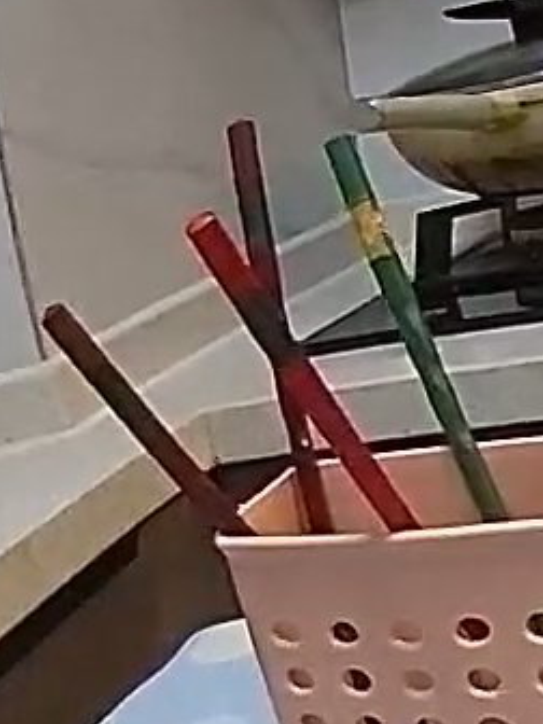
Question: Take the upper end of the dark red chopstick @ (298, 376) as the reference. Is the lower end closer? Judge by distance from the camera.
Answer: no

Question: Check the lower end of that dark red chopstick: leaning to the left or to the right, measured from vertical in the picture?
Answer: to the right

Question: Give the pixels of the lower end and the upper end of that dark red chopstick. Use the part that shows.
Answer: (408, 533) and (193, 217)

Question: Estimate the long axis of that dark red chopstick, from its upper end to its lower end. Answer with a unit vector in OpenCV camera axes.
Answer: x=0.55, y=0.75, z=0.37

